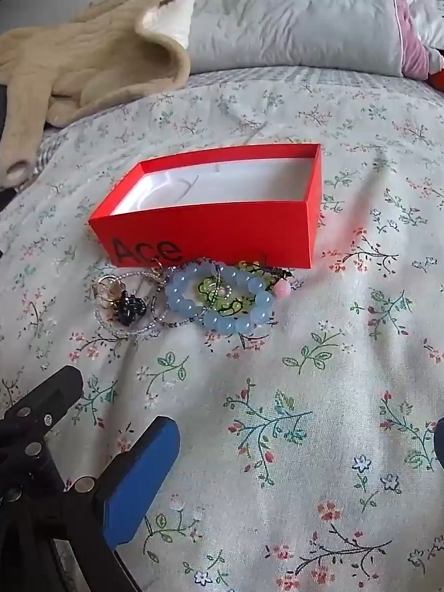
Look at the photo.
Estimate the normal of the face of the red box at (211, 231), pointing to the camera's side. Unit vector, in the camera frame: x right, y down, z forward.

(-0.28, 0.78, -0.56)

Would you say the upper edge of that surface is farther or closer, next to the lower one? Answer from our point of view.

closer

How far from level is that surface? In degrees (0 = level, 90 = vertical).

90 degrees

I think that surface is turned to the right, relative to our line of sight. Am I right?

no

